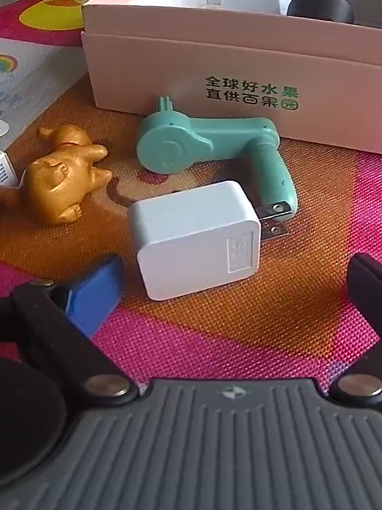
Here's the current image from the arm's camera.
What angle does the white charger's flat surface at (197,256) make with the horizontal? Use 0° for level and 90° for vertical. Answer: 82°.
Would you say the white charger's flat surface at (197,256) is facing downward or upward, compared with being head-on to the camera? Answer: Down.
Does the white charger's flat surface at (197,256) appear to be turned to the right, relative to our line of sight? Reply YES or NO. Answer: YES
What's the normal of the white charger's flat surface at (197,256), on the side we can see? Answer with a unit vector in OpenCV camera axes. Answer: (0.24, 0.67, -0.71)
